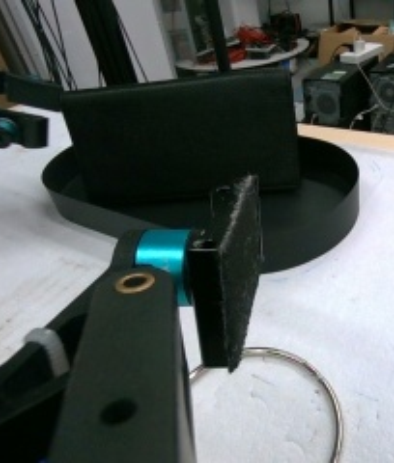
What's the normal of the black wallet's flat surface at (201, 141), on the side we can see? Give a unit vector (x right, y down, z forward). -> [-0.33, 0.21, -0.92]
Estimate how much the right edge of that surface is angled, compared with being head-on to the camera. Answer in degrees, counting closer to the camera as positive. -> 19
